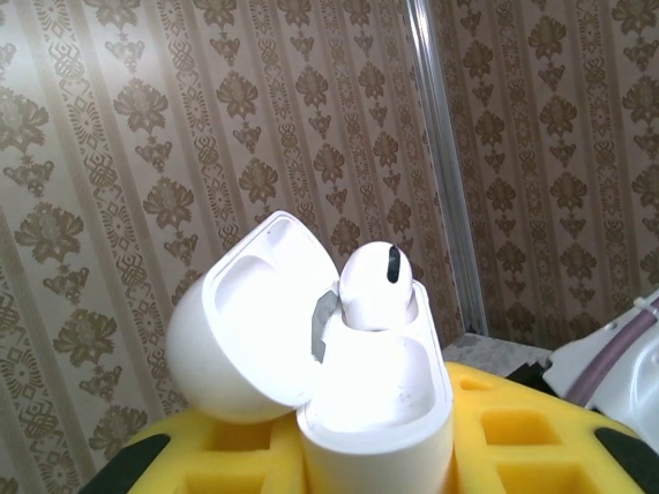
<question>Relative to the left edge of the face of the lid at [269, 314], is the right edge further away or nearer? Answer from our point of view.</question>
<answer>Further away.</answer>
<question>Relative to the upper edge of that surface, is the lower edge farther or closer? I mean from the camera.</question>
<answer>Closer.</answer>
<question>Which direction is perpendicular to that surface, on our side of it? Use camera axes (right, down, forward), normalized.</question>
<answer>x=0.73, y=-0.64, z=-0.24</answer>
